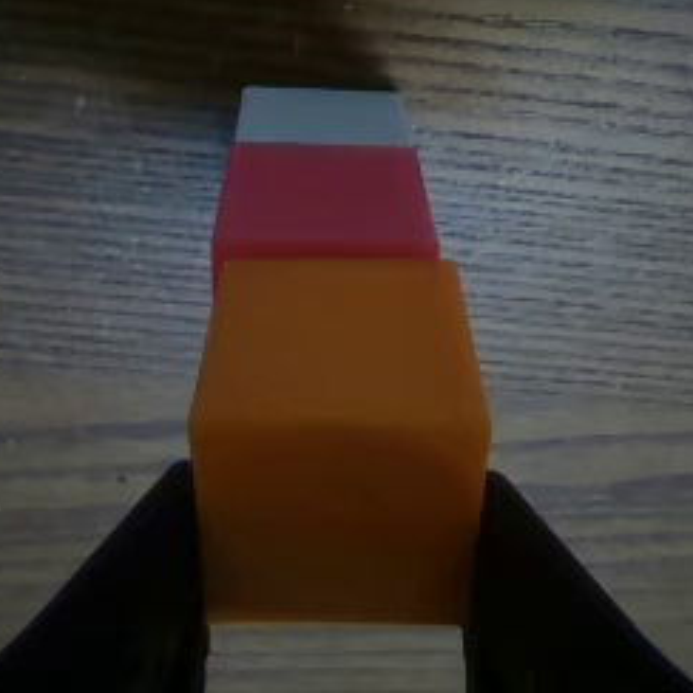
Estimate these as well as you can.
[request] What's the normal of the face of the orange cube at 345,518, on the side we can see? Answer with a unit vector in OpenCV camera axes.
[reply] [0.00, 0.50, -0.87]
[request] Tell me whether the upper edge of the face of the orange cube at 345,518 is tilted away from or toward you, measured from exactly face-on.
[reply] toward me
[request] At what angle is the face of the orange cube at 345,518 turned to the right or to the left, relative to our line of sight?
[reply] 0 degrees
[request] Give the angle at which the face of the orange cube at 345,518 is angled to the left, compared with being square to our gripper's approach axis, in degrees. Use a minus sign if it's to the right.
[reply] -3
